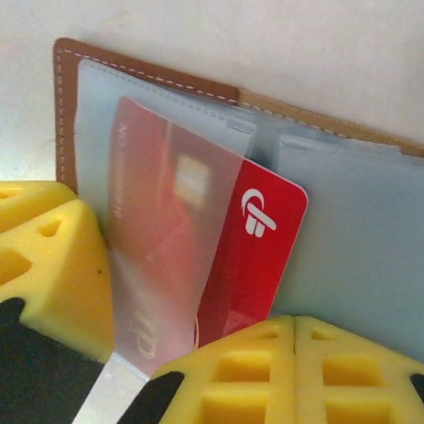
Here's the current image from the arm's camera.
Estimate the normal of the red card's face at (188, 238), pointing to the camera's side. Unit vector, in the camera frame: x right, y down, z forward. [-0.59, 0.32, -0.74]
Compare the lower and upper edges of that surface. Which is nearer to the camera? upper
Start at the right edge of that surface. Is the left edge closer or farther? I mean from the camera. farther
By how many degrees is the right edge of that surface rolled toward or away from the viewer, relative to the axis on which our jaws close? 24° toward
